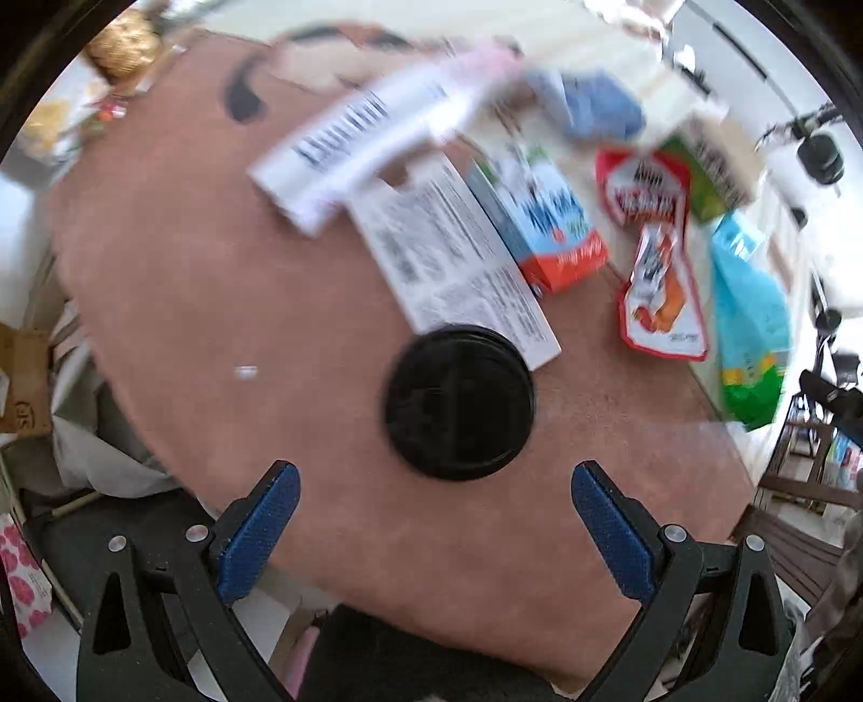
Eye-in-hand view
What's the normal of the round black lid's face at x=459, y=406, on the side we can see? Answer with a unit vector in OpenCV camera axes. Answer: (0.07, -0.04, -1.00)
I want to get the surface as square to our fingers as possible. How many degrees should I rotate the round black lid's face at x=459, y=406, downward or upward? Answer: Turn it downward by 15°
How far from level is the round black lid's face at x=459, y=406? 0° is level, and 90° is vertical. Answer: 2°
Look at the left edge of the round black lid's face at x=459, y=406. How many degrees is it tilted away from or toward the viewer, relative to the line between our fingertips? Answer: Toward the viewer by 4°
